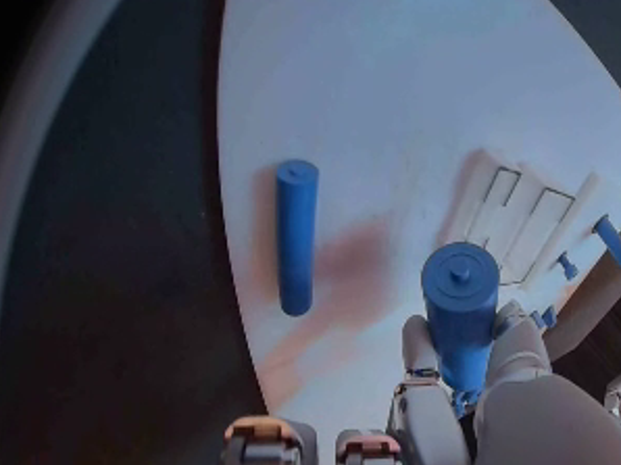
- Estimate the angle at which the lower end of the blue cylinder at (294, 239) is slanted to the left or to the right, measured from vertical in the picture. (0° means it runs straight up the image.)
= 0°.
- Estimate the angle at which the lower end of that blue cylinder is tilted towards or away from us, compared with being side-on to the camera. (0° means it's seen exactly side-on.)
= 37° away from us.
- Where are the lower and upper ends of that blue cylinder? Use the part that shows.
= (297, 315) and (296, 161)
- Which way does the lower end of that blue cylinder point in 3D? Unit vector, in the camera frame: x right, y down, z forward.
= x=-0.02, y=0.82, z=0.57
